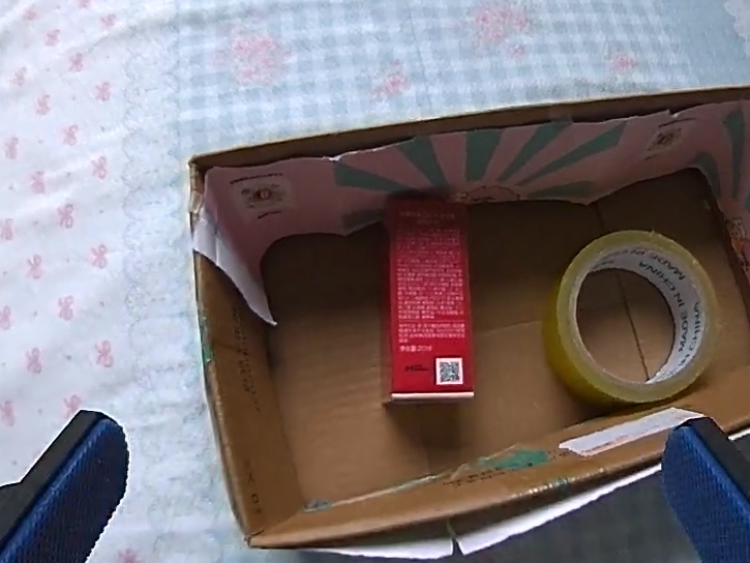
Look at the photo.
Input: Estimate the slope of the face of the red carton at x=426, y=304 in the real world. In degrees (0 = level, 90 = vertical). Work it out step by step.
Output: Normal (right, down, forward): x=0.12, y=-0.28, z=-0.95
Up: x=0.01, y=-0.26, z=-0.97
Result: 7 degrees.
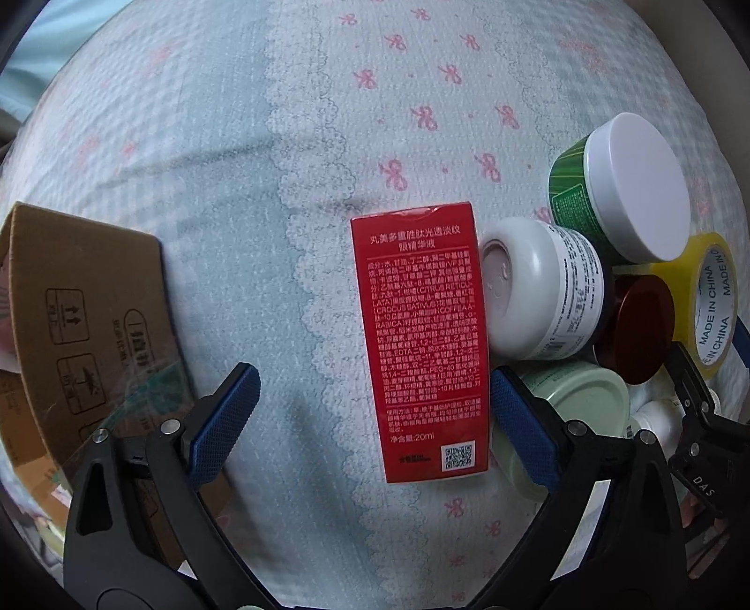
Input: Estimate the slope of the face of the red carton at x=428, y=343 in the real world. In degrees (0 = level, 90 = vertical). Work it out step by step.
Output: Normal (right, down, forward): x=-0.09, y=0.10, z=-0.99
Up: x=-0.04, y=0.08, z=-1.00
Result: 3 degrees.
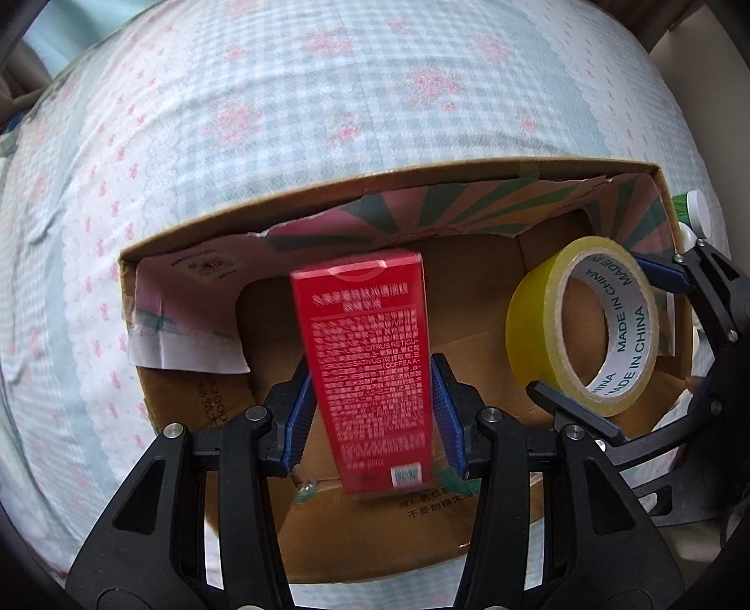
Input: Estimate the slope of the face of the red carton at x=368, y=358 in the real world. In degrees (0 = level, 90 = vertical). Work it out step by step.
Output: Normal (right, down, forward): x=0.09, y=0.11, z=-0.99
Up: x=0.07, y=0.01, z=-1.00
Result: 6 degrees.
